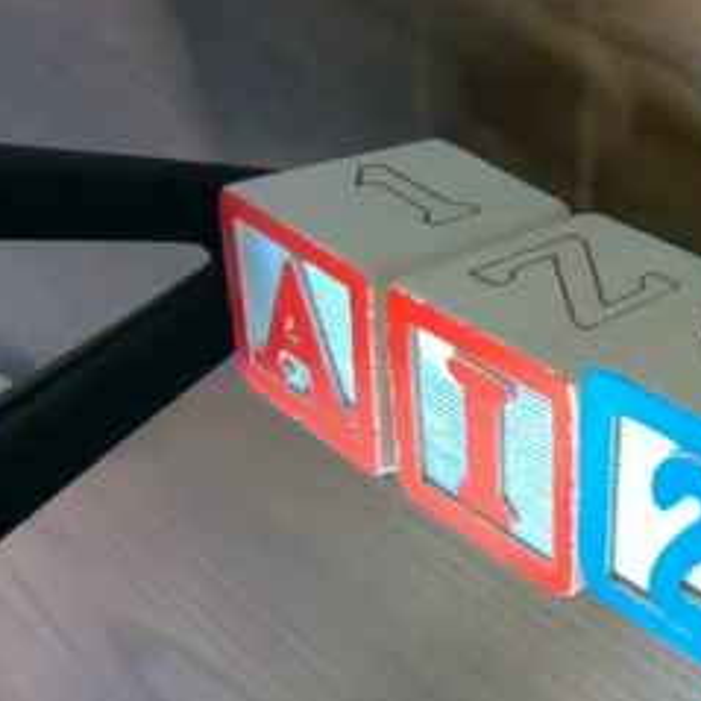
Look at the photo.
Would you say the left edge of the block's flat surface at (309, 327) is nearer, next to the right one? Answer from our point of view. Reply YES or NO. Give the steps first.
Normal (right, down, forward): [-0.85, 0.31, -0.43]
Result: NO
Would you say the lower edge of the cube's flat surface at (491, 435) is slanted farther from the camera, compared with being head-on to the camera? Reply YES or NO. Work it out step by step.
Normal (right, down, forward): [-0.83, 0.34, -0.44]
Result: YES
